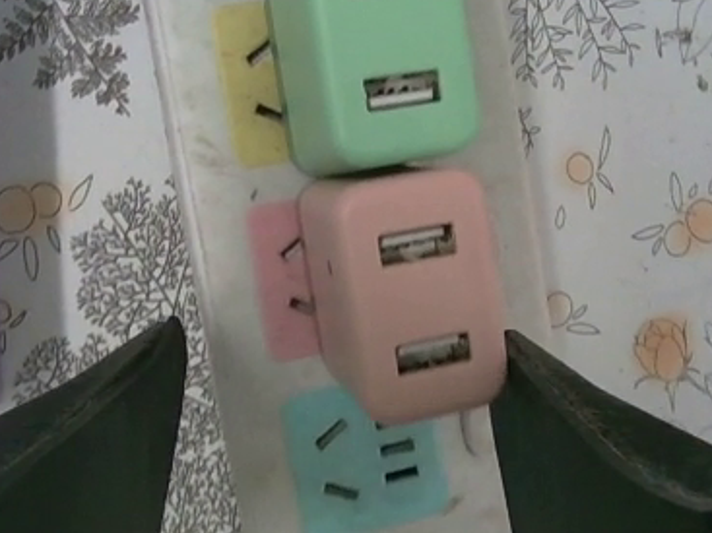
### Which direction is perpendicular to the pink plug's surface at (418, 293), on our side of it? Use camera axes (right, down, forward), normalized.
x=0.18, y=0.09, z=-0.98

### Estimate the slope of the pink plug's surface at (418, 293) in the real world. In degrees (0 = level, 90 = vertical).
3 degrees

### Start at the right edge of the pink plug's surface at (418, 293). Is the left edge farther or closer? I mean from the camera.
closer

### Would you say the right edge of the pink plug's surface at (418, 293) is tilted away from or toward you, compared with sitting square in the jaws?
away

